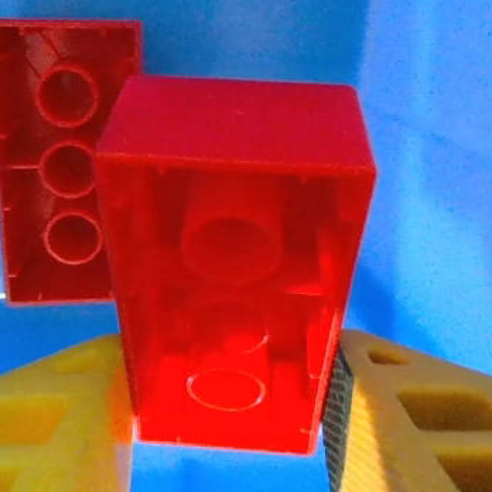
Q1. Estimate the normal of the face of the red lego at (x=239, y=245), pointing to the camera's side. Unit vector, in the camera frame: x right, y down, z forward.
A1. x=-0.02, y=0.64, z=-0.77

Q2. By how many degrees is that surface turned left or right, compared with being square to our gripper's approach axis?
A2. 3° left

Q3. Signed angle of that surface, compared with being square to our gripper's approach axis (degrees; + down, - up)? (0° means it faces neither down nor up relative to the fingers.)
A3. 4

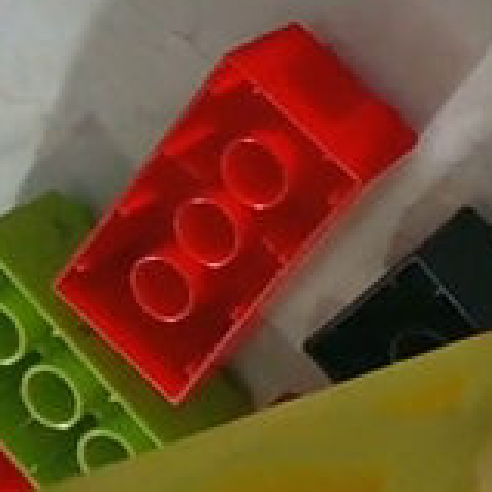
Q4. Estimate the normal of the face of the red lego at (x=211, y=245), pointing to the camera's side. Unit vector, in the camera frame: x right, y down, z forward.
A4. x=-0.54, y=0.40, z=-0.74

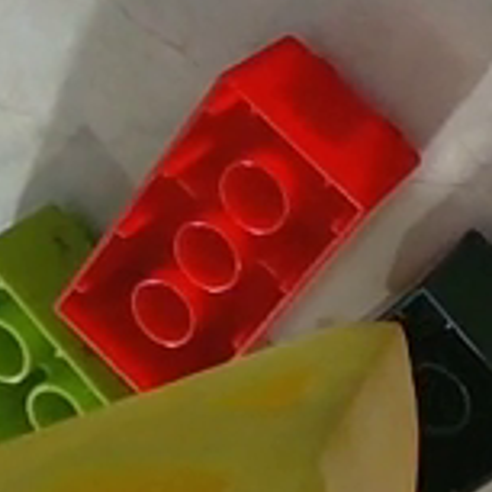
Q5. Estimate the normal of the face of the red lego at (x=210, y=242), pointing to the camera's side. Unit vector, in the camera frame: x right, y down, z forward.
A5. x=-0.54, y=0.44, z=-0.71

